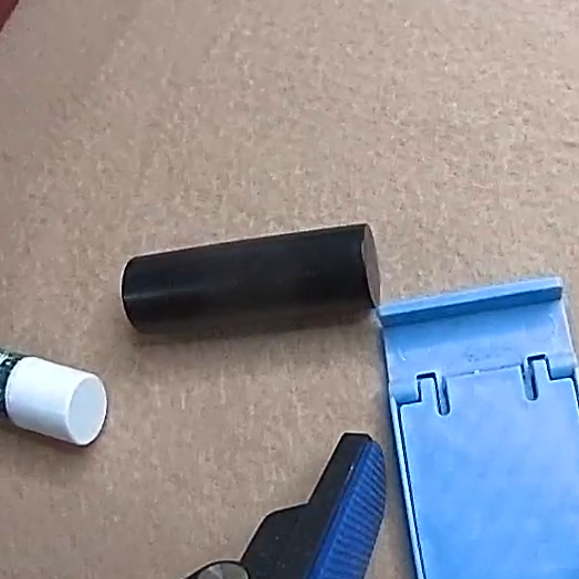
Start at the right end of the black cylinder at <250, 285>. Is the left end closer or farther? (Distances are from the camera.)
farther
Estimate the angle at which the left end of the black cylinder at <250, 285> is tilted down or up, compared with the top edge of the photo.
down by 9 deg
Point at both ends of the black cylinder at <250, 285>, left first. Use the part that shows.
<122, 305> and <378, 266>
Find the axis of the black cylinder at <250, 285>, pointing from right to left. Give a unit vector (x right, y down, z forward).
(-0.95, 0.14, 0.29)
